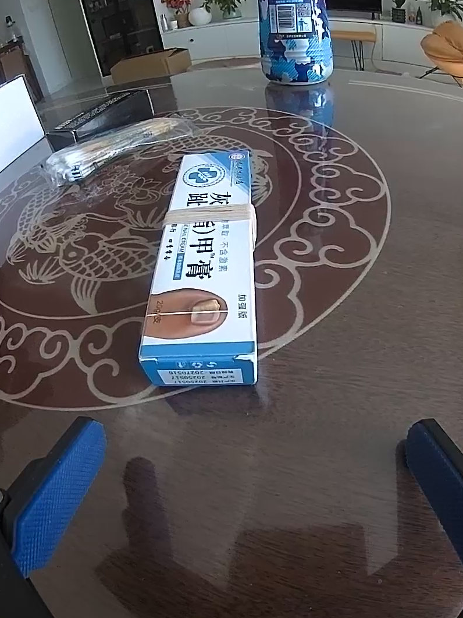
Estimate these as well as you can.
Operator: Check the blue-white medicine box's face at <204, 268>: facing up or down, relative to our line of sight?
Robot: up
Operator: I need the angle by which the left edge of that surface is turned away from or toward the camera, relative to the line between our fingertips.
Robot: away by 2 degrees
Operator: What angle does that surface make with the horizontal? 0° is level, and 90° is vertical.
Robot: 4 degrees
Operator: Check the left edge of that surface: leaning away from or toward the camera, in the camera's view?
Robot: away
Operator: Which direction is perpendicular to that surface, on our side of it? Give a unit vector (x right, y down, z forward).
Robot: x=-0.09, y=-0.62, z=-0.78
